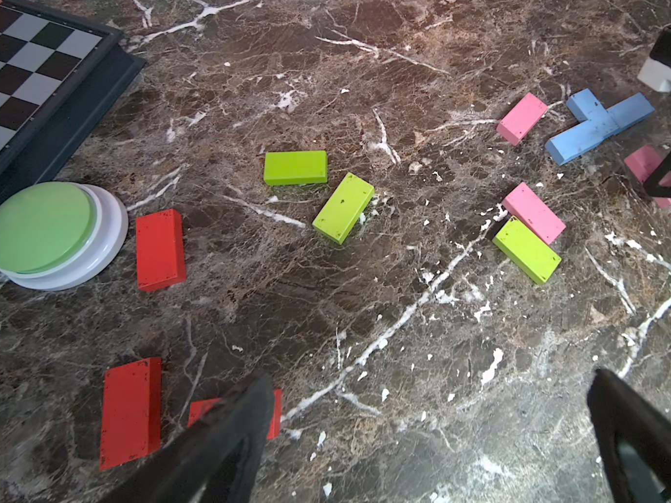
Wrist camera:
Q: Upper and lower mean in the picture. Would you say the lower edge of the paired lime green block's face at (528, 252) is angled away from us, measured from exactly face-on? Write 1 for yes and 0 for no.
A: 0
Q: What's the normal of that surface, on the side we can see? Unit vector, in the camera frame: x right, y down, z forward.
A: [-0.20, -0.24, -0.95]
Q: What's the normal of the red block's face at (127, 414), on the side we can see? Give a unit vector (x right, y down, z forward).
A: [-0.18, -0.26, -0.95]
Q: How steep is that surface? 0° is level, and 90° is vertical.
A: 2°.
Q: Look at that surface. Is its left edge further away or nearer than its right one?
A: Further away.
